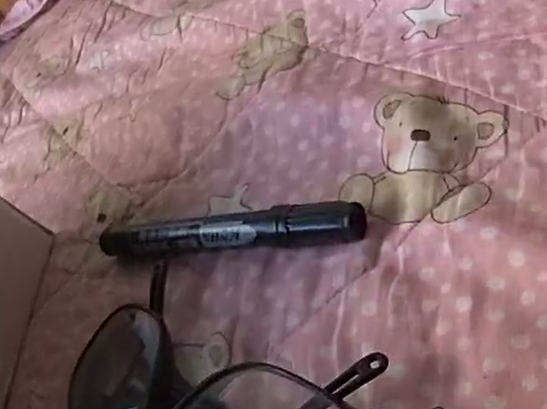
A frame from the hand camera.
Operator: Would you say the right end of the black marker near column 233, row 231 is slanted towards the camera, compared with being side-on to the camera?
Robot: yes
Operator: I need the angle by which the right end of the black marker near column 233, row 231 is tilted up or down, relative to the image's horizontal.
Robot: up by 6°
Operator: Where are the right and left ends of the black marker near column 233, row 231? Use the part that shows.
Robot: column 366, row 218 and column 100, row 246
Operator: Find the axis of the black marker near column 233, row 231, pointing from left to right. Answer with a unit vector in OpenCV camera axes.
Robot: (0.82, -0.10, -0.57)
